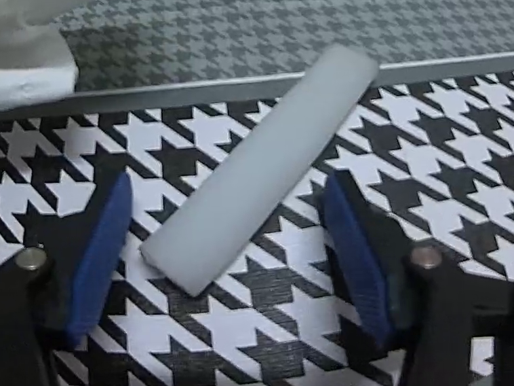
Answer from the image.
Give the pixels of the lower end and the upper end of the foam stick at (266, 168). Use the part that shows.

(164, 279) and (362, 50)

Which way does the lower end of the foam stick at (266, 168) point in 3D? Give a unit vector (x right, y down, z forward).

(-0.60, 0.71, -0.36)

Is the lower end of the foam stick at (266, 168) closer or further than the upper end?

closer

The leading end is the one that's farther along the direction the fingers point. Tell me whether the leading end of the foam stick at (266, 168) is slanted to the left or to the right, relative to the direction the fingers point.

right

